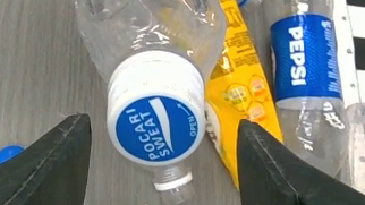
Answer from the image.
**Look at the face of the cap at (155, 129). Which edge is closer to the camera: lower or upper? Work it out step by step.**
Normal (right, down, forward): (0.06, 0.51, -0.86)
Result: upper

